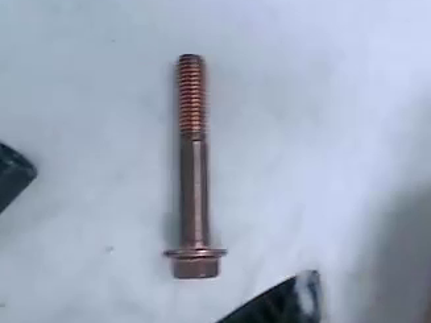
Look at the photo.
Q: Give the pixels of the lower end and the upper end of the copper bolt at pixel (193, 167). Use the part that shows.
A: (196, 278) and (191, 55)
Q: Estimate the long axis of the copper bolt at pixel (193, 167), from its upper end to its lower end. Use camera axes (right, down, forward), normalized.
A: (0.02, 0.99, -0.13)
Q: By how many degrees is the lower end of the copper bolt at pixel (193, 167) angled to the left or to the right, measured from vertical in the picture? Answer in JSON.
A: {"direction": "right", "degrees": 1}
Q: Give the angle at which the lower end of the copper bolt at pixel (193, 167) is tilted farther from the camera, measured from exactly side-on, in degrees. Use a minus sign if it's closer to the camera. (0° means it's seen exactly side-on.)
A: -7
